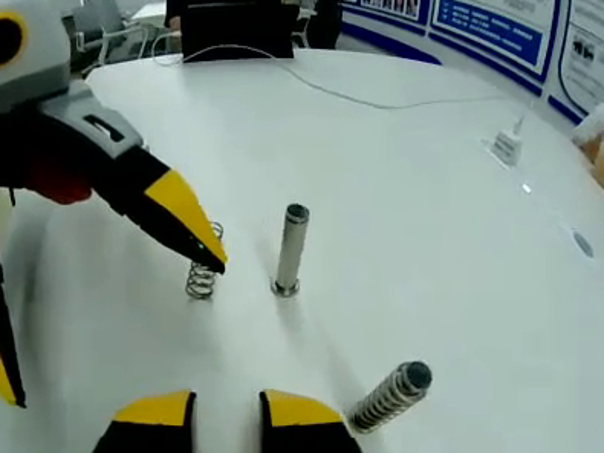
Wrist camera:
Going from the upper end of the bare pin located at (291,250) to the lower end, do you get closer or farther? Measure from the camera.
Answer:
farther
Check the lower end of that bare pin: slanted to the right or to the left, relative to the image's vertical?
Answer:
left
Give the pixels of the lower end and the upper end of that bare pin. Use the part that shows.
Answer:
(283,297) and (299,204)
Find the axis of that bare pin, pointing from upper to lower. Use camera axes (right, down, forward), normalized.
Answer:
x=-0.13, y=0.73, z=0.67
